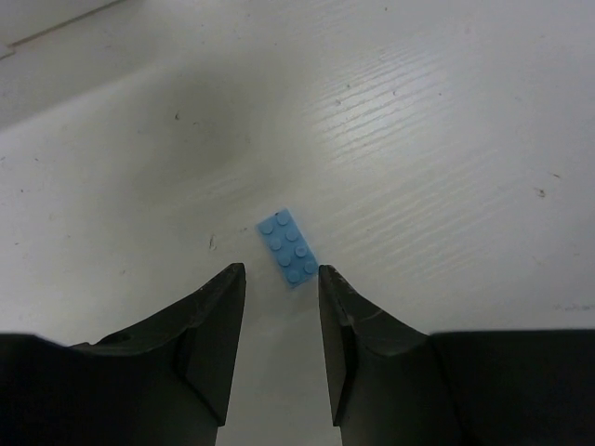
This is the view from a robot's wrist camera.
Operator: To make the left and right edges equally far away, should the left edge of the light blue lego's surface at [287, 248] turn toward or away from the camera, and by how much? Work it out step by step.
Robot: Normal (right, down, forward): (-0.03, -0.01, -1.00)
Result: Turn it toward the camera by 3°.
